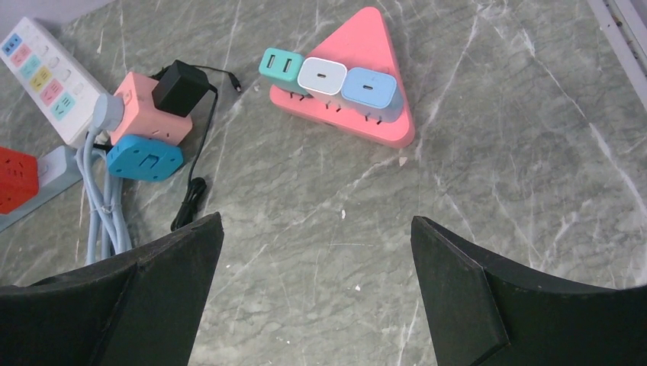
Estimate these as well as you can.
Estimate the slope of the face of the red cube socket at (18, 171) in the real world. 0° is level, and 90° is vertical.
88°

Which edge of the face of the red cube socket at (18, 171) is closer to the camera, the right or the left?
left

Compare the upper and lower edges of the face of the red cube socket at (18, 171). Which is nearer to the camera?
lower

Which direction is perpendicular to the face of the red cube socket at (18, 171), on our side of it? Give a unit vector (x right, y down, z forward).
x=0.89, y=-0.44, z=-0.13

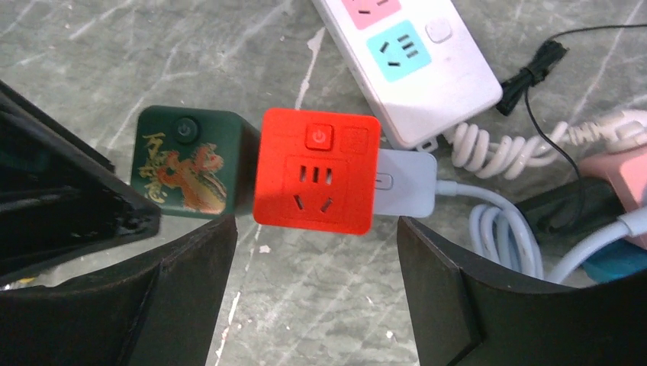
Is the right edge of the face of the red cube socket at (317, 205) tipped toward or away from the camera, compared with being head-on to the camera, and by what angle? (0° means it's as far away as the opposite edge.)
5° toward

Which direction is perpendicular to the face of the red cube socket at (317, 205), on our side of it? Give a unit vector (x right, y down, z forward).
x=-0.07, y=-0.04, z=-1.00

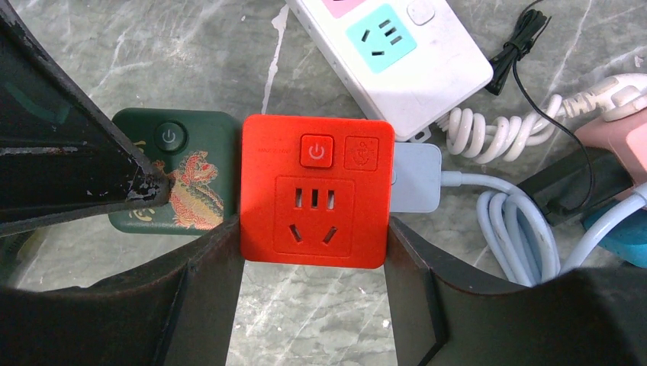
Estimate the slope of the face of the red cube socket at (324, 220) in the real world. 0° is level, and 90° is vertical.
7°

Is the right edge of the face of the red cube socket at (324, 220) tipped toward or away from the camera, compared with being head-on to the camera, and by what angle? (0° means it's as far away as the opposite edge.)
4° toward

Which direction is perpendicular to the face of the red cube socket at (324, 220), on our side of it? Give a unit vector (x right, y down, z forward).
x=-0.07, y=0.08, z=-0.99

